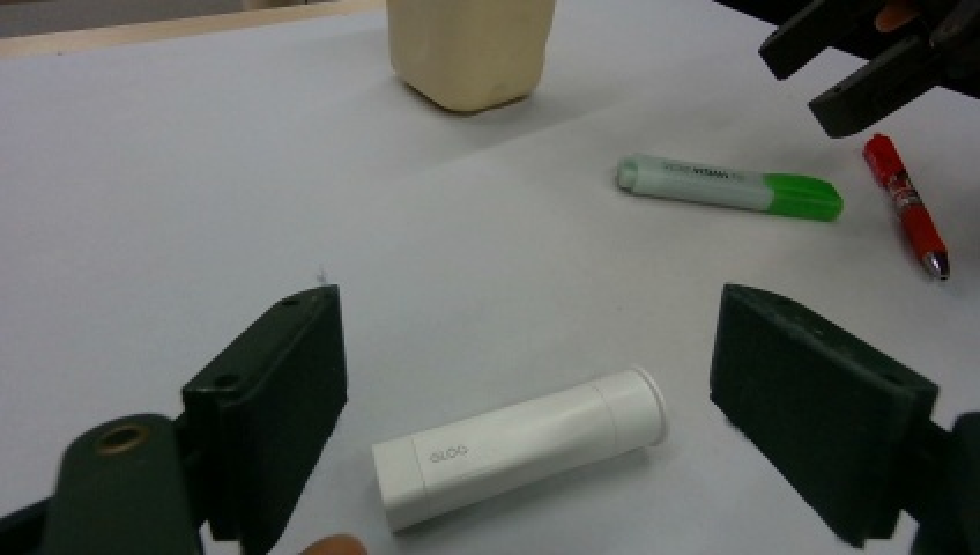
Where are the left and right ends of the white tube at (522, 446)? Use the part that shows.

(379, 493) and (662, 399)

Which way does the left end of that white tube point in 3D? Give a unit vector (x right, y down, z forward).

x=-0.94, y=0.21, z=-0.27

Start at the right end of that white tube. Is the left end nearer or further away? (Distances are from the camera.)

Nearer.

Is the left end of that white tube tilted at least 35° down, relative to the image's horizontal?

No.

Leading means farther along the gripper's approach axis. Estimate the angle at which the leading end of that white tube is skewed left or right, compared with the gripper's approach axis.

71° right.

